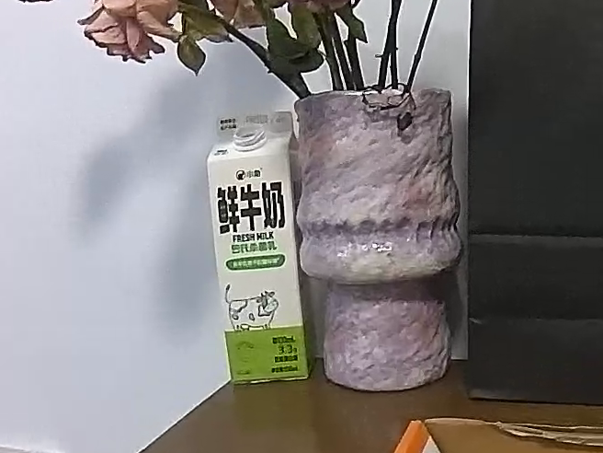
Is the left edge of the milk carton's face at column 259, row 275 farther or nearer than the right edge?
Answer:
farther
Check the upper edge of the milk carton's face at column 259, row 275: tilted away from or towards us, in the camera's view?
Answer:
towards us
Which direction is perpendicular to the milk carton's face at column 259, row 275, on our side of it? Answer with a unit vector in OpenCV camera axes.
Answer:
(-0.16, 0.10, -0.98)
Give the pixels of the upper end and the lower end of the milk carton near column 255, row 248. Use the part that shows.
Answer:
column 248, row 115 and column 268, row 382
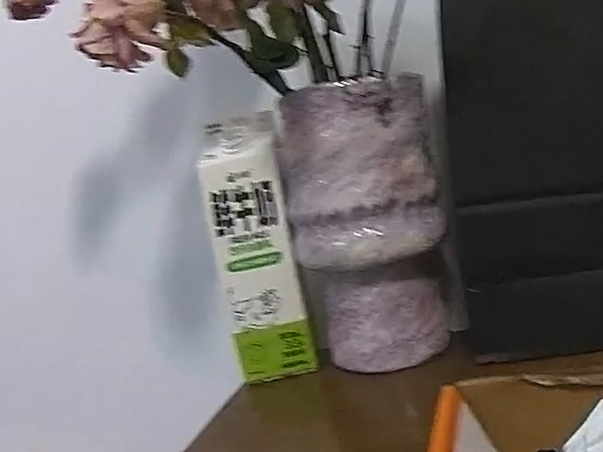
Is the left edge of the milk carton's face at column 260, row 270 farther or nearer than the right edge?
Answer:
farther
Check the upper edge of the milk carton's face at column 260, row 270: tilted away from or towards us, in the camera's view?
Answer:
towards us
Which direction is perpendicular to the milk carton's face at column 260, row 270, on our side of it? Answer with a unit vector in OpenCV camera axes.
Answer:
(-0.11, 0.11, -0.99)
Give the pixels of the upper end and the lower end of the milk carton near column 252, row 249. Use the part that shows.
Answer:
column 231, row 118 and column 282, row 378
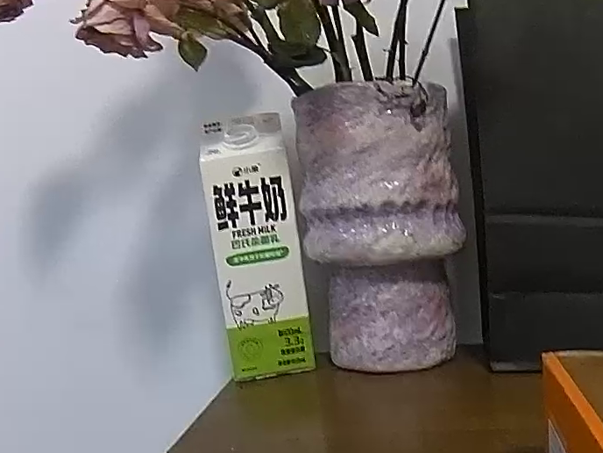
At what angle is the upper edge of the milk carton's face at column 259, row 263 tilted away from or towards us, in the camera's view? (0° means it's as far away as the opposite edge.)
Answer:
towards us by 4°
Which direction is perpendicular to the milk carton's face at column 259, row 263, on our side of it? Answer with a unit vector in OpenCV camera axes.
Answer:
(0.05, 0.02, -1.00)
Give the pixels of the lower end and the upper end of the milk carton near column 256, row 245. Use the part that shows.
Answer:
column 277, row 377 and column 238, row 115
